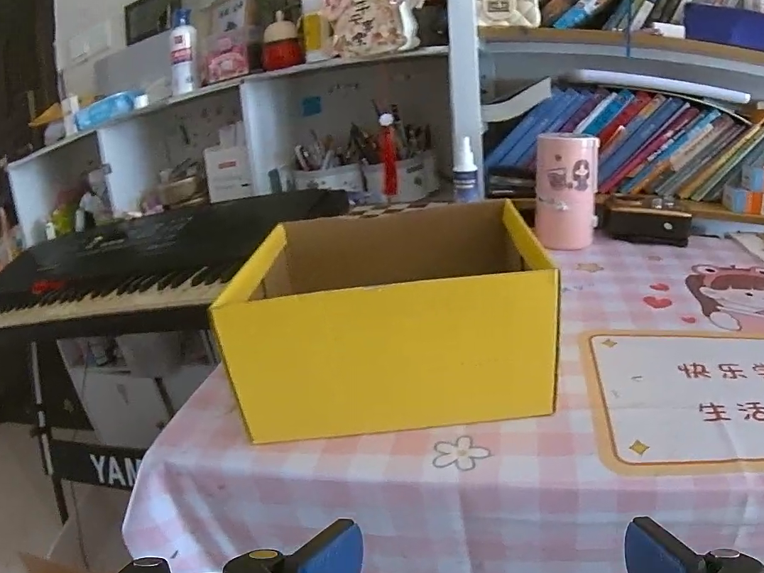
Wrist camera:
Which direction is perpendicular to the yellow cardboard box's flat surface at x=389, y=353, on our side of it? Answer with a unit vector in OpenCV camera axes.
[-0.04, 0.38, -0.92]
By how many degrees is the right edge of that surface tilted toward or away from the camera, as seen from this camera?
Toward by 1 degree.
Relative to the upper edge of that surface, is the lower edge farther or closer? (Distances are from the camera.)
Farther.
